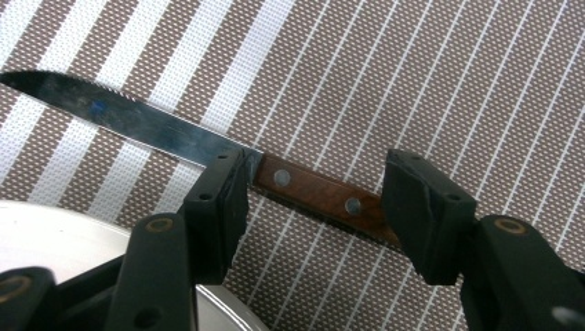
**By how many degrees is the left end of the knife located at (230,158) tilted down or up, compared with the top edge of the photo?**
Up by 22°.

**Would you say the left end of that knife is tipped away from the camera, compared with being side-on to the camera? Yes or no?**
Yes.

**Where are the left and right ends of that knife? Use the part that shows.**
(4,65) and (404,228)

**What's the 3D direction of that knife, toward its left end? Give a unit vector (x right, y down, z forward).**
x=-0.93, y=-0.37, z=0.07

